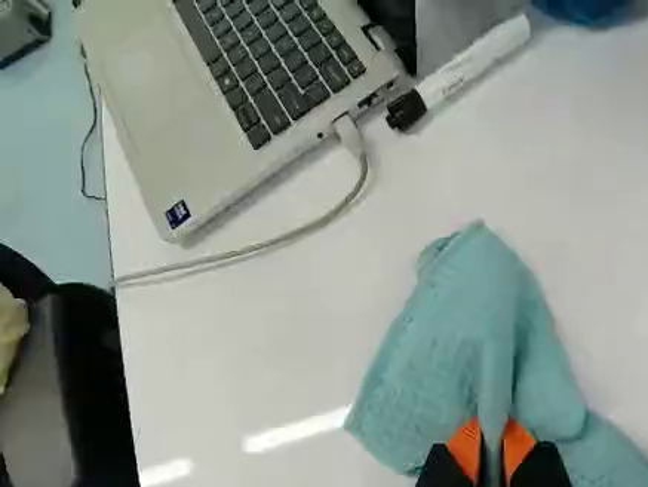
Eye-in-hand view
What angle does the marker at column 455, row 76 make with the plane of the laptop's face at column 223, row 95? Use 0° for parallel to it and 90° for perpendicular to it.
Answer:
1 degree.
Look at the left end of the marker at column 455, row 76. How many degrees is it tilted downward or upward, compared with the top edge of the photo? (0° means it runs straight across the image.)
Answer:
Downward by 36 degrees.
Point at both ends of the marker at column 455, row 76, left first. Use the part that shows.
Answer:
column 389, row 124 and column 528, row 22
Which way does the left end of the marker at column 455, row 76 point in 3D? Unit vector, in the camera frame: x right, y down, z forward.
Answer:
(-0.77, 0.62, 0.18)
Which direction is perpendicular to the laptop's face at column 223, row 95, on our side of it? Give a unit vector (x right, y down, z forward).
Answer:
(-0.50, -0.42, -0.76)
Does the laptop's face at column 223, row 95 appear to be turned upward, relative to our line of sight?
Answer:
Yes.
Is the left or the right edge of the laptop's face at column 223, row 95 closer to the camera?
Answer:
The right edge.
